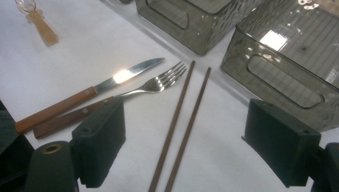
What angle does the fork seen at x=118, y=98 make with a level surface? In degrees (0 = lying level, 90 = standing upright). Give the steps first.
Ends: left x=32, y=132; right x=187, y=71
Axis, right to left (right, down, forward): x=-0.88, y=0.37, z=-0.29
Up: x=0.02, y=-0.45, z=-0.89
Result: 4°
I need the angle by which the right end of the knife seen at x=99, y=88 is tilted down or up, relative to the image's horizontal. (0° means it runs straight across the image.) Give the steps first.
Ends: right x=163, y=56; left x=15, y=129
Result: Up by 26°
